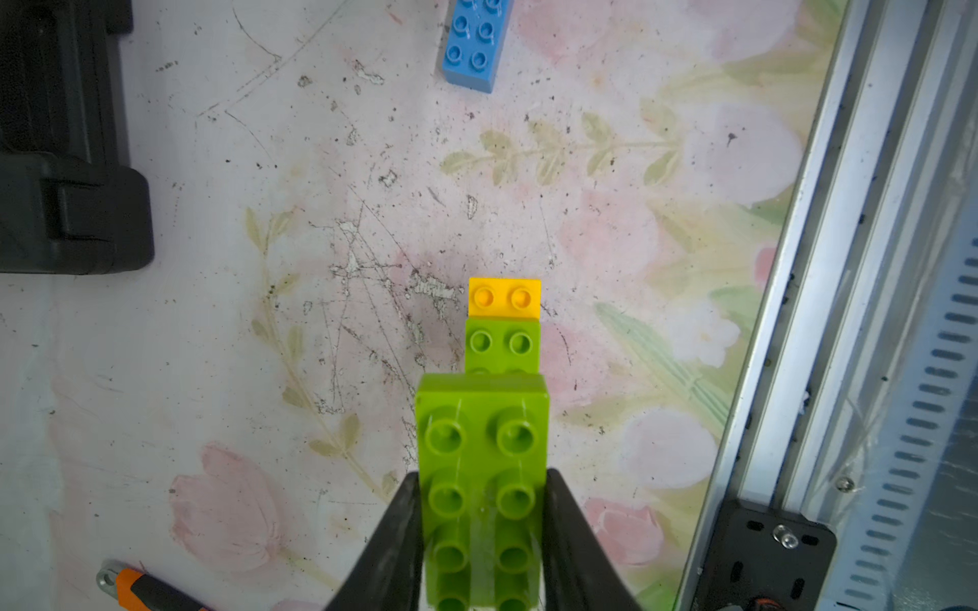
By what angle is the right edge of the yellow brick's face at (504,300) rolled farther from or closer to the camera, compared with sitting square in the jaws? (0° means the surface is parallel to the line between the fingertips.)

7° closer

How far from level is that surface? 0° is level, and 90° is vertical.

13°

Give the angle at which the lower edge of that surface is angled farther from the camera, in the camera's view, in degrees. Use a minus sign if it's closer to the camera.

-5

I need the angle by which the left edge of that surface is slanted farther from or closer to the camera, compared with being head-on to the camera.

3° farther

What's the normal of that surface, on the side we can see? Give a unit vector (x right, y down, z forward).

[-0.10, -0.07, -0.99]

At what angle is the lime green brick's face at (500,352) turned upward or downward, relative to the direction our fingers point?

19° up

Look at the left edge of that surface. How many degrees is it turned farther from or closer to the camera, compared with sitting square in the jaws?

2° closer

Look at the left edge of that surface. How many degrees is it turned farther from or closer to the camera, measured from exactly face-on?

6° closer

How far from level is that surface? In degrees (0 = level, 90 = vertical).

9°

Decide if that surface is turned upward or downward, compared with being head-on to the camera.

Down

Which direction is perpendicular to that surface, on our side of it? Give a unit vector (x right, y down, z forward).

[0.06, 0.15, -0.99]

